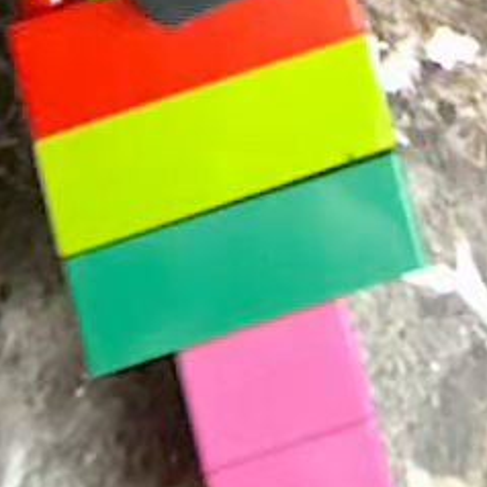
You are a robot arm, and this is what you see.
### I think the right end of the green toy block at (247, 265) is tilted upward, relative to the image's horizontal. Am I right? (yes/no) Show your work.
Ends: right (415, 206); left (77, 324)
Result: yes

